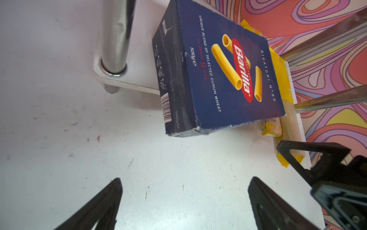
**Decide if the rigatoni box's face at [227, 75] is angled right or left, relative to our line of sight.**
right

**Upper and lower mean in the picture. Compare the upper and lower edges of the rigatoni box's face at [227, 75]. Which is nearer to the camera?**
lower

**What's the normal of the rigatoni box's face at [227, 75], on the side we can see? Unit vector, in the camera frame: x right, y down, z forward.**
x=0.53, y=-0.20, z=-0.82

